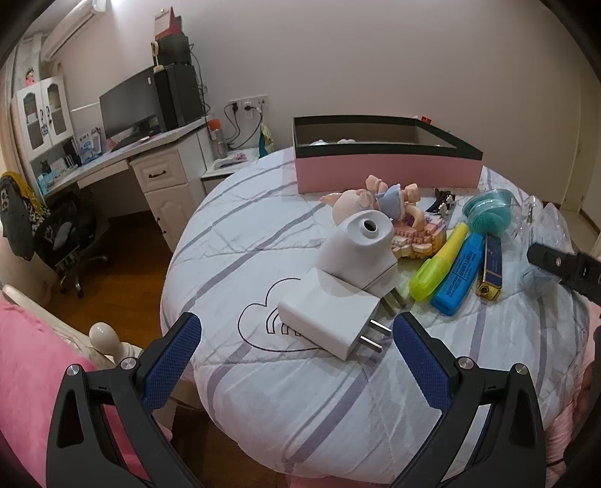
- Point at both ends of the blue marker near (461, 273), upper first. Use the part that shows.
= (479, 234) and (440, 311)
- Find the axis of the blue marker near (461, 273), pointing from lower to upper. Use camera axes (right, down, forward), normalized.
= x=0.75, y=-0.48, z=0.46
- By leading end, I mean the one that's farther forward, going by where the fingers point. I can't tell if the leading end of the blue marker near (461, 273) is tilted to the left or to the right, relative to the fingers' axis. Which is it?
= right
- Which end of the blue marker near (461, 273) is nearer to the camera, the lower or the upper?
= lower
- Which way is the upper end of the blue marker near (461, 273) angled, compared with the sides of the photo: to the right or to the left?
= right
